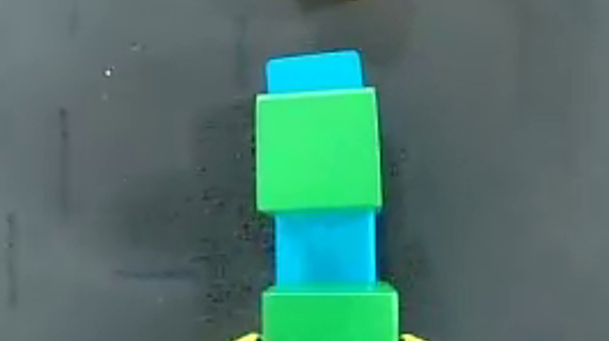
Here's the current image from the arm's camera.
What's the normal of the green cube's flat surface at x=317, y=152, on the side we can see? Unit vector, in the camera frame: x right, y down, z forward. x=-0.13, y=-0.14, z=-0.98
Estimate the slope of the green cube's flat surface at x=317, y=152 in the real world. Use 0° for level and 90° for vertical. 1 degree
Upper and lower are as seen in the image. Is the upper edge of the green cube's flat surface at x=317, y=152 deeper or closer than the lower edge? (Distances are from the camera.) deeper
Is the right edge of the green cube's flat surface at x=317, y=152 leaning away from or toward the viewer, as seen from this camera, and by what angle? 6 degrees toward
